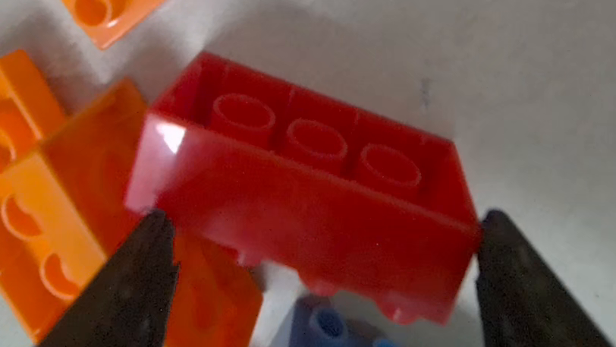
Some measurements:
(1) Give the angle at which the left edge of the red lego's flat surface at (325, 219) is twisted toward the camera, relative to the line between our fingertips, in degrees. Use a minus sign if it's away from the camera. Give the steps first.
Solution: Normal (right, down, forward): x=-0.11, y=0.47, z=-0.87
Line between the fingertips: x=1.00, y=0.00, z=-0.02
Result: -5
